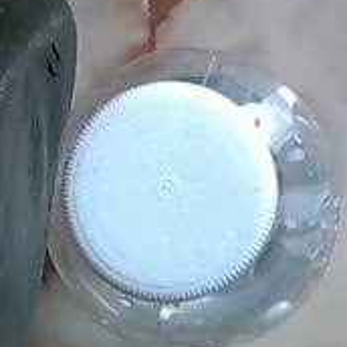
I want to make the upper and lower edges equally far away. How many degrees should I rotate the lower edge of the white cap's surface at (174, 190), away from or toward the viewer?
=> turn it away from the viewer by 1 degree
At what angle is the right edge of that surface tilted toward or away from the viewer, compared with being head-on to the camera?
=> toward by 1 degree
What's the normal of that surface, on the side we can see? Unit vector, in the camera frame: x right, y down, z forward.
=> x=-0.02, y=-0.03, z=-1.00
